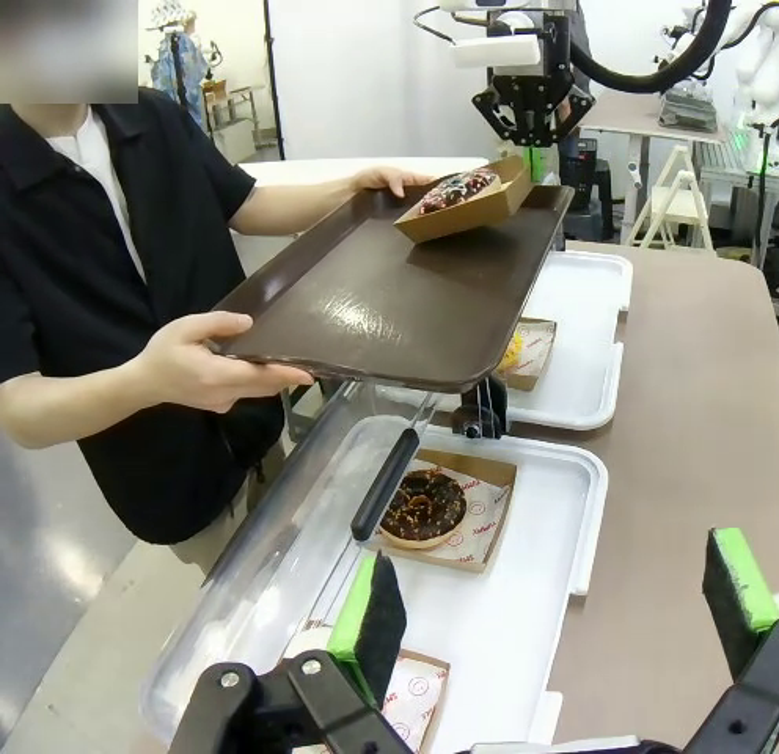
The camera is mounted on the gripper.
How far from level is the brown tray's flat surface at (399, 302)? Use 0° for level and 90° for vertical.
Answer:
4 deg
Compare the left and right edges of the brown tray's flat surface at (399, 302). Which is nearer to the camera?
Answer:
the right edge
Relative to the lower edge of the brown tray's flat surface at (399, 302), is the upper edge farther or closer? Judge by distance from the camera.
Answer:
farther
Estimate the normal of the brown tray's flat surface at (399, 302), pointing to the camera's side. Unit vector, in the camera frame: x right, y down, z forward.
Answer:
x=-0.18, y=-0.79, z=-0.59
